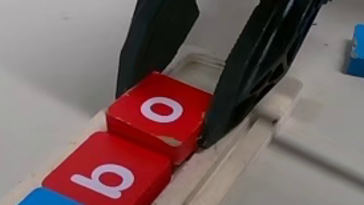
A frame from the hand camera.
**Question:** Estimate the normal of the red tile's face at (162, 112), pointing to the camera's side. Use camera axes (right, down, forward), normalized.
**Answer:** x=0.05, y=-0.77, z=-0.63

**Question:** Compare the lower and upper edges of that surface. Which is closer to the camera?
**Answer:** the lower edge

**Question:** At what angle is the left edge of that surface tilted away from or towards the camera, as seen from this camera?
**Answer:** 2 deg towards the camera

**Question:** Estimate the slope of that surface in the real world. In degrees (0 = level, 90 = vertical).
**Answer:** 5 deg

